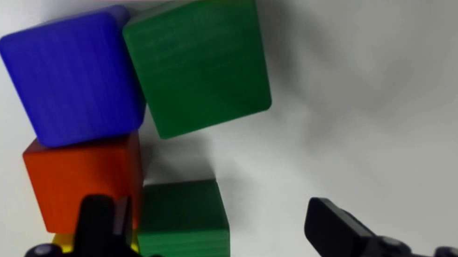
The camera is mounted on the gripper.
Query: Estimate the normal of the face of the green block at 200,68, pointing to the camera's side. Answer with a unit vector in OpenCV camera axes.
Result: (0.17, 0.40, -0.90)
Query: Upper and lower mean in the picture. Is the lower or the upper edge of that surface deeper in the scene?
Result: lower
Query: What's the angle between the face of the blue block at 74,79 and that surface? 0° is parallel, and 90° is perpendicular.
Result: 1°
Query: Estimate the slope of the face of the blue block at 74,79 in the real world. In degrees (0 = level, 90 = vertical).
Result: 1°
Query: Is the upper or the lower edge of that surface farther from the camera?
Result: lower
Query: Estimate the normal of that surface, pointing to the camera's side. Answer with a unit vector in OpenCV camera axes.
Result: (0.18, 0.39, -0.90)
